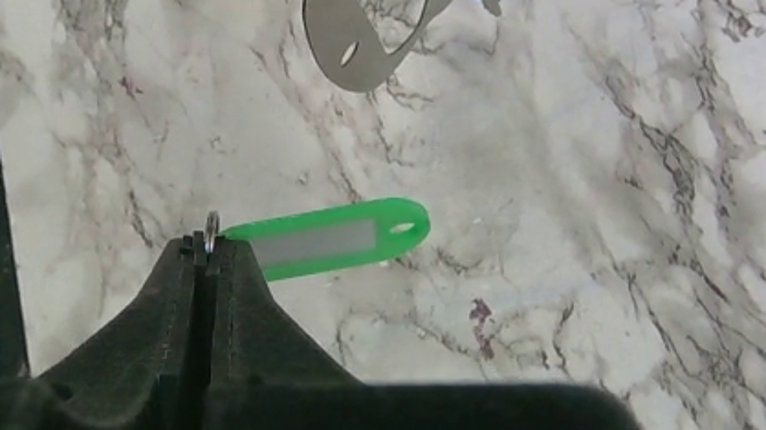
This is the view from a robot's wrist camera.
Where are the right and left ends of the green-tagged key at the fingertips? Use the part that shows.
430,223 and 226,258
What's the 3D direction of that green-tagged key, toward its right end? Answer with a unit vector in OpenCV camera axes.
(0.97, -0.17, 0.16)
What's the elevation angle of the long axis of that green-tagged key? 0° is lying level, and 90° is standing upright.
8°
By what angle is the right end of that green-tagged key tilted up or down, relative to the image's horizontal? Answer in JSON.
{"direction": "up", "degrees": 10}
